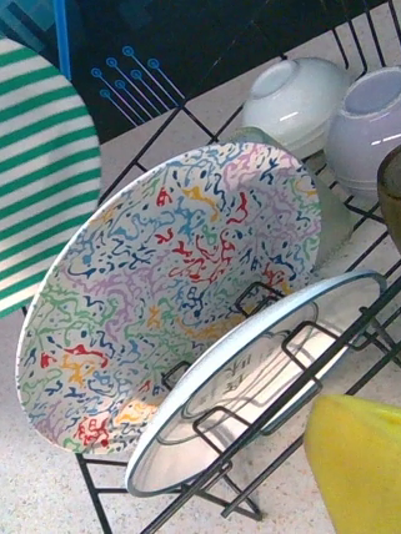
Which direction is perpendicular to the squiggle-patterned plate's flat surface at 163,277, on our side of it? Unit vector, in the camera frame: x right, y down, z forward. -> x=0.63, y=0.51, z=-0.58
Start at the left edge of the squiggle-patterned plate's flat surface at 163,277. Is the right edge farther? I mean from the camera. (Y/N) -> Y
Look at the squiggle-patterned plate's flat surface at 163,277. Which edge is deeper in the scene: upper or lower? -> lower
